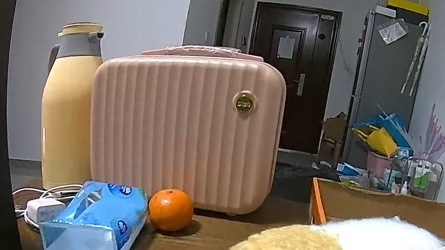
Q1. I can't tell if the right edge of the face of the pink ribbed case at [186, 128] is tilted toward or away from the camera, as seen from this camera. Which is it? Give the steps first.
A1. Normal (right, down, forward): x=-0.23, y=0.11, z=-0.97
Result: toward the camera

